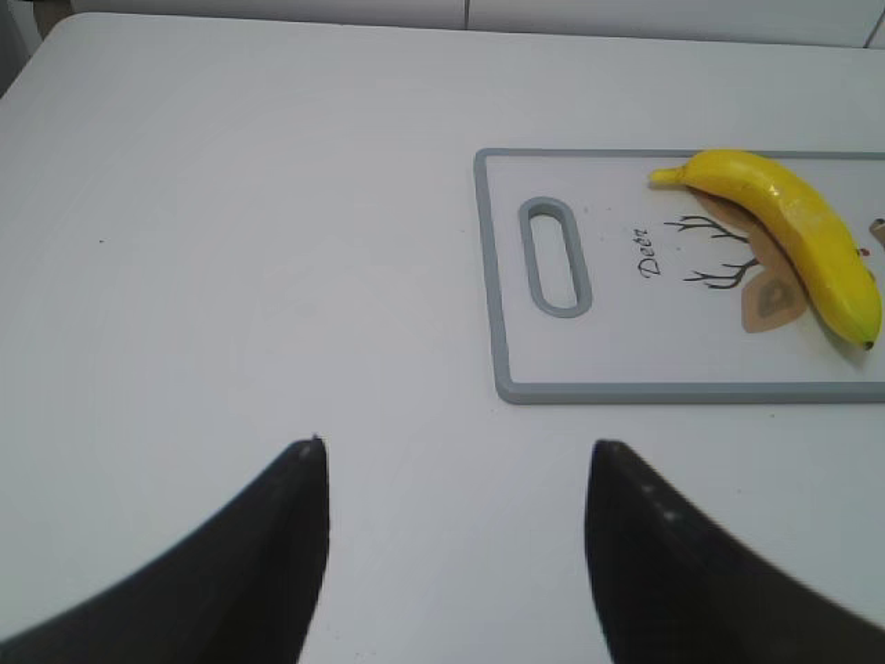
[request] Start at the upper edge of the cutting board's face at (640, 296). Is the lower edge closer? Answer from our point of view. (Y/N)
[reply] Y
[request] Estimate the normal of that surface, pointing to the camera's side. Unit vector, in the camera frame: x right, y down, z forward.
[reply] x=0.03, y=-0.60, z=-0.80
